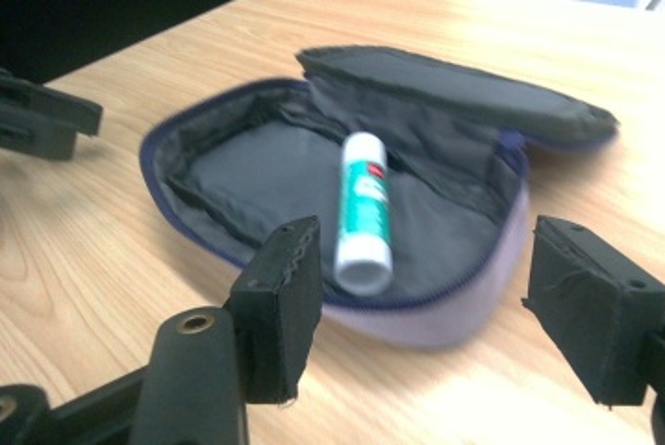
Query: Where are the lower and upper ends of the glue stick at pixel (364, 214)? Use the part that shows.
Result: (363, 295) and (364, 132)
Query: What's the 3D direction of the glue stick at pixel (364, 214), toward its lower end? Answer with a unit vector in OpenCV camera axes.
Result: [-0.06, 0.72, -0.69]
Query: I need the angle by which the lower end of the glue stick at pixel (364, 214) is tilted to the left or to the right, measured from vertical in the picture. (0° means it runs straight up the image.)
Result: 1° to the left
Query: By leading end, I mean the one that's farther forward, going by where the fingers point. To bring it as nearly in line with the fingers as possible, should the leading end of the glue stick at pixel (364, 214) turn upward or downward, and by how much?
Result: Turn it 28° downward
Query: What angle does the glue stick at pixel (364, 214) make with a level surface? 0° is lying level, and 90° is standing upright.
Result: 1°
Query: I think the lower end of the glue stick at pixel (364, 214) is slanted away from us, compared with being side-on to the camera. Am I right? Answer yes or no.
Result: No
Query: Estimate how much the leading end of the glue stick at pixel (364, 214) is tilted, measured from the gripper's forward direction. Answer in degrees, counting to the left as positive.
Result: 3
